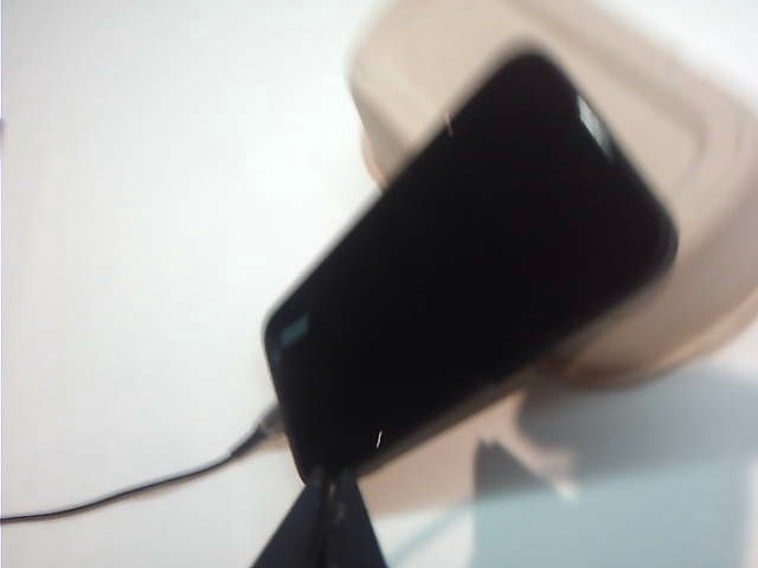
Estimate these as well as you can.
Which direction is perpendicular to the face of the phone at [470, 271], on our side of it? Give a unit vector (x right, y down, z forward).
(-0.67, -0.03, -0.74)
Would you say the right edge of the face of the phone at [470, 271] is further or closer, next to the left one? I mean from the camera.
Closer.
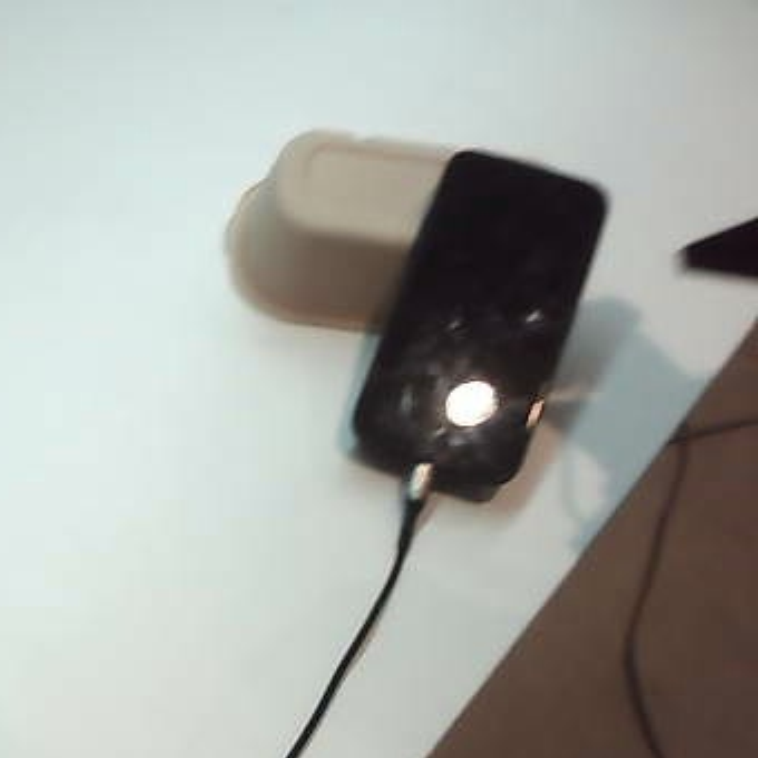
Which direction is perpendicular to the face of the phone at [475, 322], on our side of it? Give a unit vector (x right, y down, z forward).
(0.20, -0.32, -0.93)
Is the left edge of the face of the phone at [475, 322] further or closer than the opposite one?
Closer.
